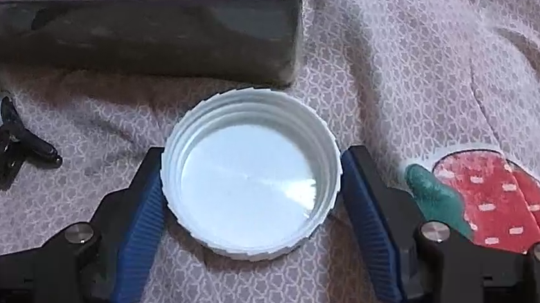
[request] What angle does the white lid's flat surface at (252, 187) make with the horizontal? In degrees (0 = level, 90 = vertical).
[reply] 1°
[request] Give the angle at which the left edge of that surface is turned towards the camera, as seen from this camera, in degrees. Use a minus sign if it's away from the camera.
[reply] -3
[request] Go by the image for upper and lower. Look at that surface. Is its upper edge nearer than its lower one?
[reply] No
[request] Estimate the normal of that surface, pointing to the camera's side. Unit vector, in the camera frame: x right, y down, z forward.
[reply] x=-0.01, y=-0.36, z=-0.93
